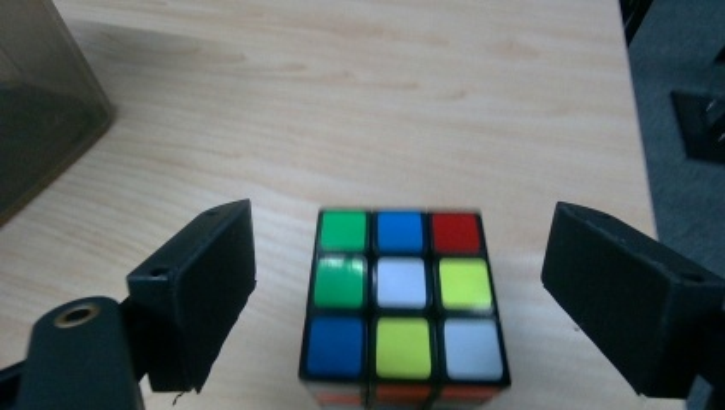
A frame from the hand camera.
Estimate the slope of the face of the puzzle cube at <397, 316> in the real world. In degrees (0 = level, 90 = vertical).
2 degrees

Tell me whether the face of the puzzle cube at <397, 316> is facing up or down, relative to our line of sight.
up

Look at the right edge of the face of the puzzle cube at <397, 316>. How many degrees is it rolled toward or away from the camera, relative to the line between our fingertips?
4 degrees toward the camera

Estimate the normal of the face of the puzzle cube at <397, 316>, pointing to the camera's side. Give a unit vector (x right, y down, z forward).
(-0.05, -0.60, -0.80)

